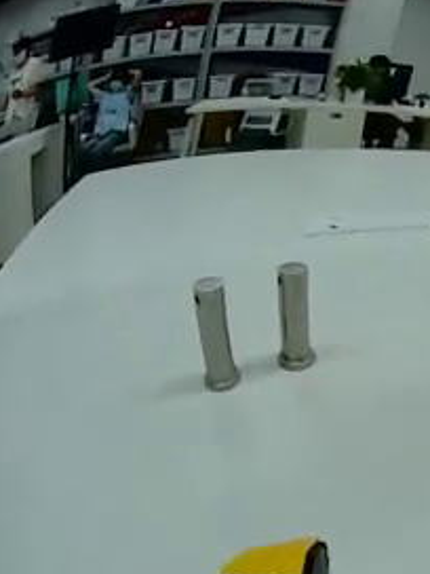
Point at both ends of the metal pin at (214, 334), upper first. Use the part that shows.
(208, 277) and (224, 390)

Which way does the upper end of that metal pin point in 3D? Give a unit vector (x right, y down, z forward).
(-0.11, -0.90, -0.41)

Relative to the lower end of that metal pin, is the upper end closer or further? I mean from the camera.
Closer.

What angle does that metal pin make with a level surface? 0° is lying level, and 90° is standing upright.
90 degrees.

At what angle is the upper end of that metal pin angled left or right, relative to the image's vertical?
Left by 8 degrees.

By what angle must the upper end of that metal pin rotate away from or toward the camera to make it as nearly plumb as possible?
0 degrees.

